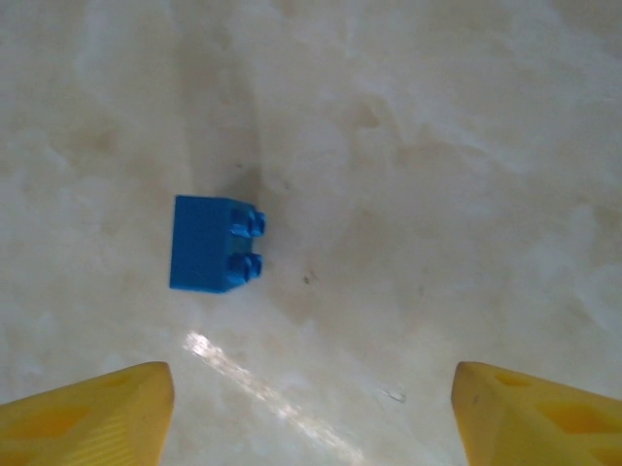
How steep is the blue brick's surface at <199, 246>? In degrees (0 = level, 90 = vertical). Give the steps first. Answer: Normal (right, down, forward): x=-0.08, y=0.00, z=-1.00
Up: x=-0.13, y=0.00, z=-0.99
Result: 3°
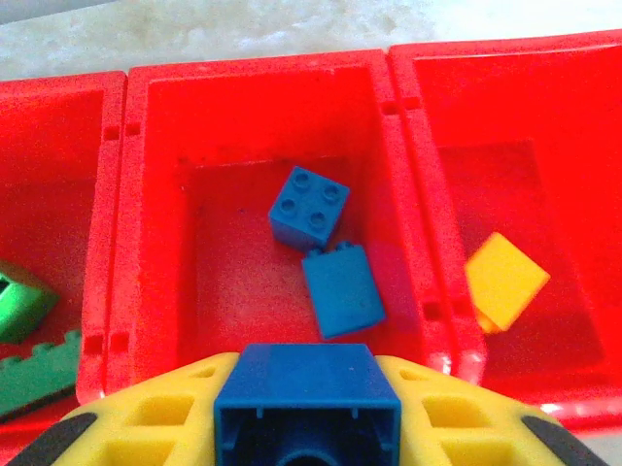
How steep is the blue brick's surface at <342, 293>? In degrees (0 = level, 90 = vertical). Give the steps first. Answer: Normal (right, down, forward): x=-0.01, y=-0.35, z=-0.94
Up: x=0.00, y=-0.35, z=-0.94
Result: 1°
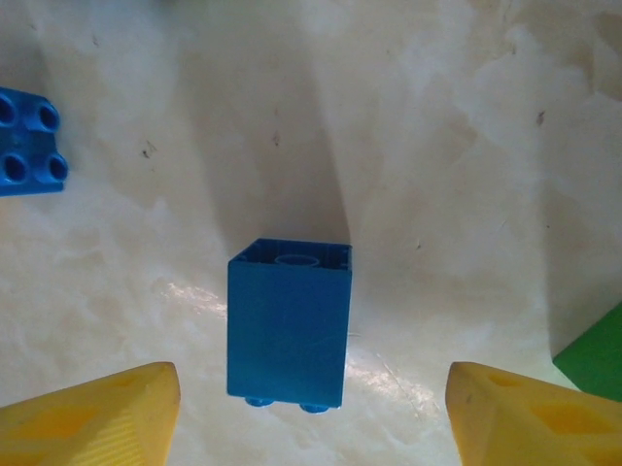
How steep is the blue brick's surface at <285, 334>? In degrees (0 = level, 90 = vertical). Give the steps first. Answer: Normal (right, down, forward): x=-0.09, y=0.17, z=-0.98
Up: x=-0.11, y=0.17, z=-0.98
Result: 1°
